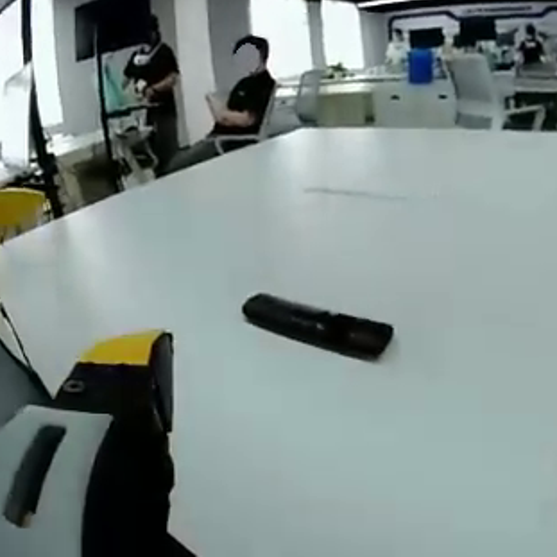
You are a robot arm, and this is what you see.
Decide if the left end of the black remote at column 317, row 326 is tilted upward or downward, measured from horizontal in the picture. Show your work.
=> Ends: left column 244, row 304; right column 390, row 345
Result: up
